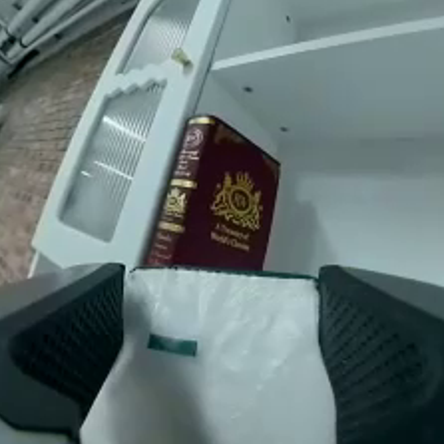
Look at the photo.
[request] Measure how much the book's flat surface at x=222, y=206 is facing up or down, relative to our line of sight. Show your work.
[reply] Normal (right, down, forward): [0.72, 0.10, -0.69]
Result: Down by 5 deg
